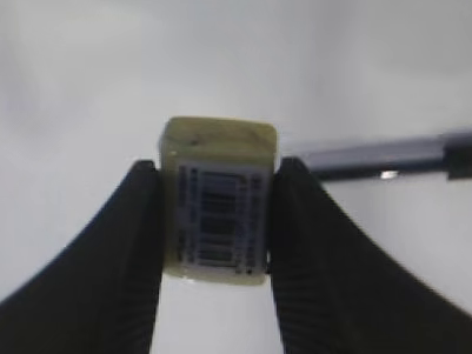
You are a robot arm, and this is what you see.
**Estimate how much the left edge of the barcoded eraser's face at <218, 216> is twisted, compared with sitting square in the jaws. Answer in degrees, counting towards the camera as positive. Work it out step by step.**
Normal (right, down, forward): (-0.05, 0.47, -0.88)
Line between the fingertips: (1.00, -0.01, 0.06)
Result: -6

